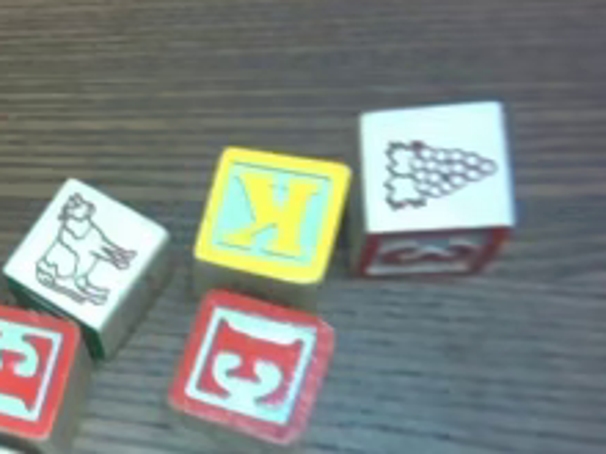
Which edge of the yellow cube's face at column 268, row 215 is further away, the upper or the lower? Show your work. Normal (right, down, forward): x=0.07, y=-0.41, z=-0.91
Result: the upper edge
